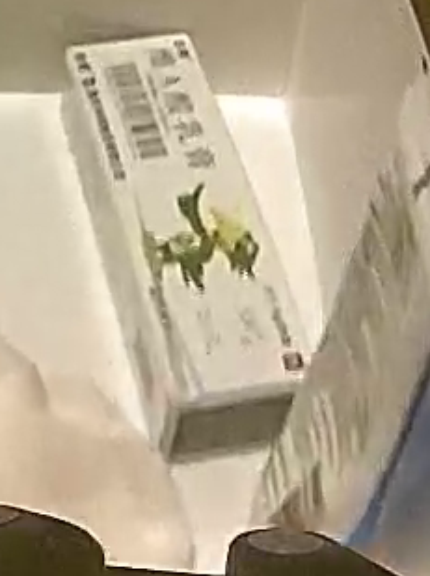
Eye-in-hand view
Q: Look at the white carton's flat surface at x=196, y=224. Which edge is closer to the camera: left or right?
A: Left.
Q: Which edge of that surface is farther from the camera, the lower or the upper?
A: Upper.
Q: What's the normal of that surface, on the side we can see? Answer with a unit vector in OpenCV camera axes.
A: [0.12, -0.62, -0.77]
